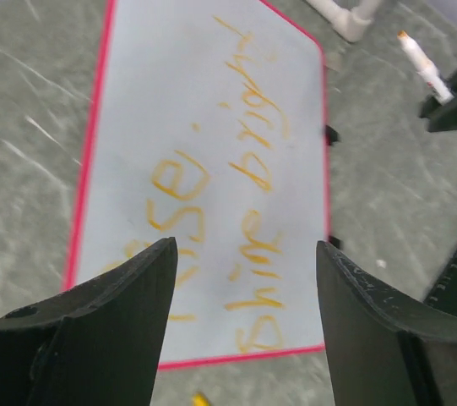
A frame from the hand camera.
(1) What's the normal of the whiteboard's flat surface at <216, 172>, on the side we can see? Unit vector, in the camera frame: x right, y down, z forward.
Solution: x=0.61, y=-0.11, z=-0.78
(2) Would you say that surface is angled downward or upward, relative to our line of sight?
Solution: Up.
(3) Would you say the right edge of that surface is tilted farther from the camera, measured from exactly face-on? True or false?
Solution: True.
